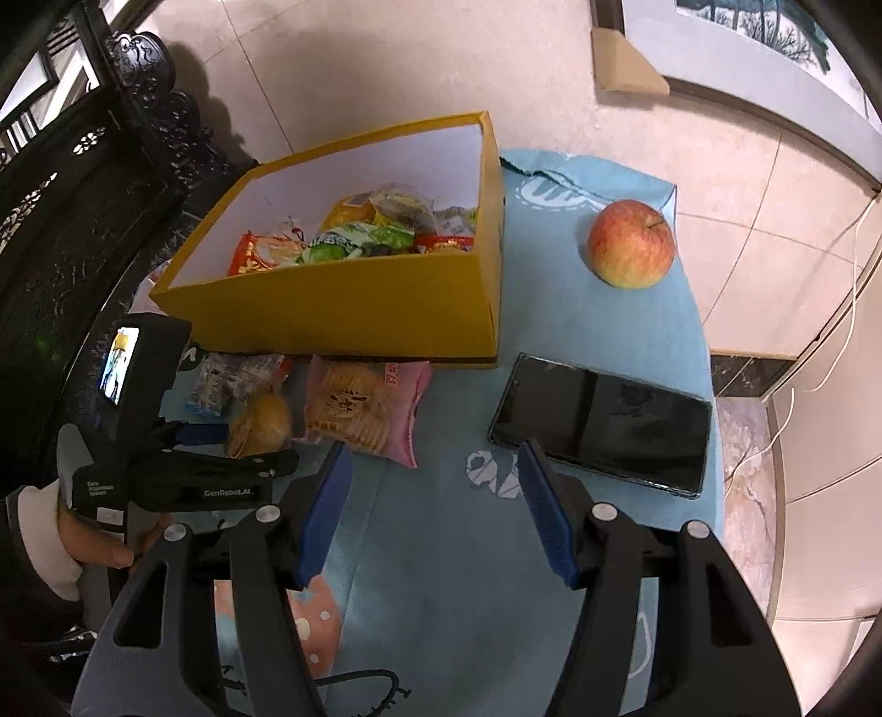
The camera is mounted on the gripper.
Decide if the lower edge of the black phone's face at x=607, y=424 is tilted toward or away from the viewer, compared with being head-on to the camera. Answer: Toward the viewer.
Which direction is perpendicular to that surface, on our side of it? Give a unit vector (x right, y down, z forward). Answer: [-0.24, -0.50, -0.83]
